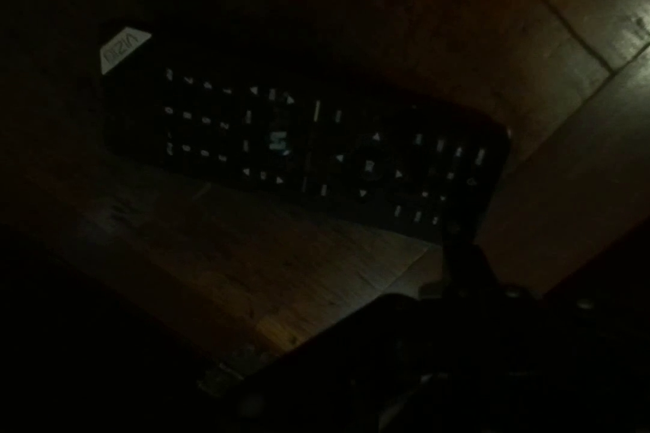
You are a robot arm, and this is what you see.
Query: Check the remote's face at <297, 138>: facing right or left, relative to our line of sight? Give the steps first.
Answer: Normal (right, down, forward): [-0.22, 0.46, -0.86]
Result: left
